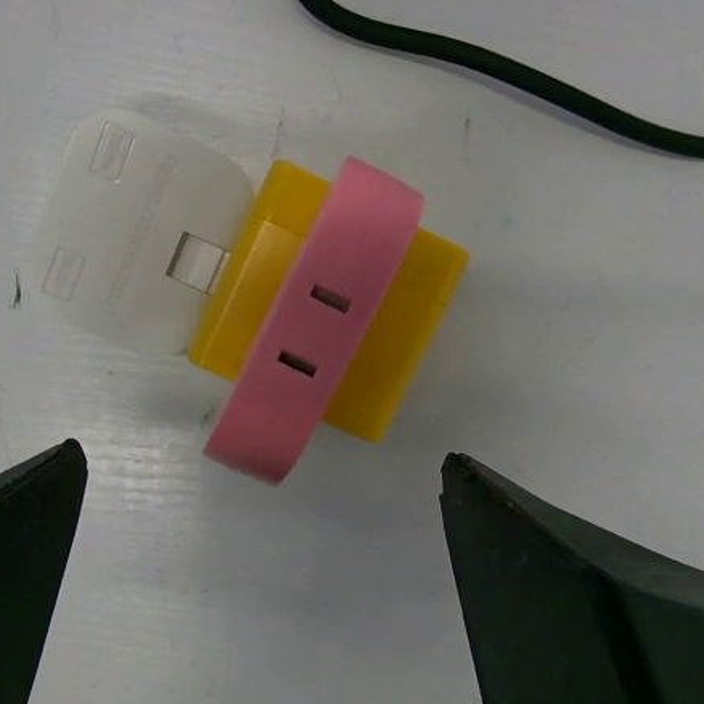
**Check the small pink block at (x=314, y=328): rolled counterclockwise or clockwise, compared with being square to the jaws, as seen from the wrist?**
Clockwise

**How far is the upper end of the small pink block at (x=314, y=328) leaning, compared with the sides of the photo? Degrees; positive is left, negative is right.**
-27

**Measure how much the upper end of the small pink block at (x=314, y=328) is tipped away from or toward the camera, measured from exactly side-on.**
4 deg toward

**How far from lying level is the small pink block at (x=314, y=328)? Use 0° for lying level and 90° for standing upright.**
2 deg

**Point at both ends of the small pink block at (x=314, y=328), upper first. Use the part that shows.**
(x=392, y=177) and (x=239, y=472)

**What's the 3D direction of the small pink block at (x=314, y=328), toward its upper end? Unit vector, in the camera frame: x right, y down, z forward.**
(0.47, -0.88, -0.07)

